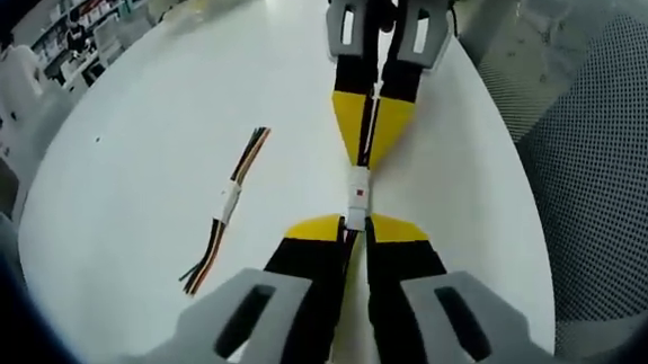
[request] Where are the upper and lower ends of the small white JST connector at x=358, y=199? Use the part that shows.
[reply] x=361, y=167 and x=356, y=231
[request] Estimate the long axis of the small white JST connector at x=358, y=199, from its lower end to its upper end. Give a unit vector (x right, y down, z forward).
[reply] (0.17, -0.82, 0.55)
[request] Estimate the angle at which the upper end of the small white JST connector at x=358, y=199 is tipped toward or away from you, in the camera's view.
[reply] 31° away from me.
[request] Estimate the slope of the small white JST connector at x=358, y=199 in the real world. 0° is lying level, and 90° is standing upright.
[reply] 6°.
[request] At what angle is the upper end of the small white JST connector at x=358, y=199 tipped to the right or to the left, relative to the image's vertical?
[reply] 5° to the right.
